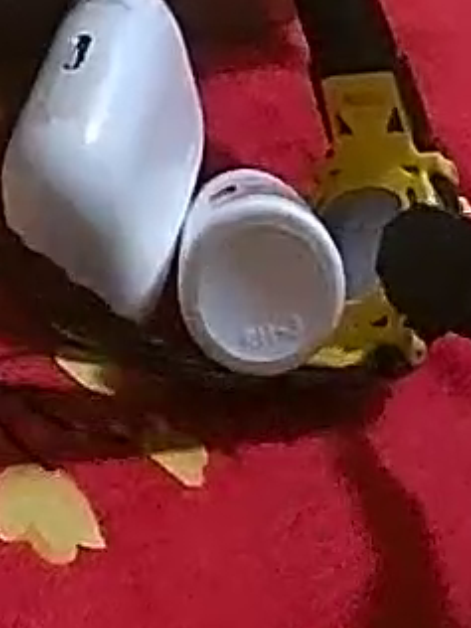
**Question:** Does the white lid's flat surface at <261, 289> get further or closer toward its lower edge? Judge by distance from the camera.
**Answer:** further

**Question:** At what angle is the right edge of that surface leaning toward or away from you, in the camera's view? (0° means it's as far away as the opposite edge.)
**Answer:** 6 deg away

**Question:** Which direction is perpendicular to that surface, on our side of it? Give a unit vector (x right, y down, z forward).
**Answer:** (0.08, 0.42, -0.91)

